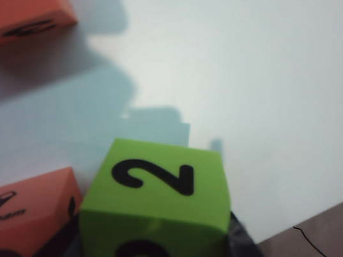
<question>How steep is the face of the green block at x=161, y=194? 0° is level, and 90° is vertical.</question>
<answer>80 degrees.</answer>
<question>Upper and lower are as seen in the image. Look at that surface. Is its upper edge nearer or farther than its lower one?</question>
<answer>Farther.</answer>
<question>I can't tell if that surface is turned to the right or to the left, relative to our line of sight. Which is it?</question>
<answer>Right.</answer>
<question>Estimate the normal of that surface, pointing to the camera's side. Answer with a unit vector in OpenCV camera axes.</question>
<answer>(0.16, -0.91, -0.38)</answer>
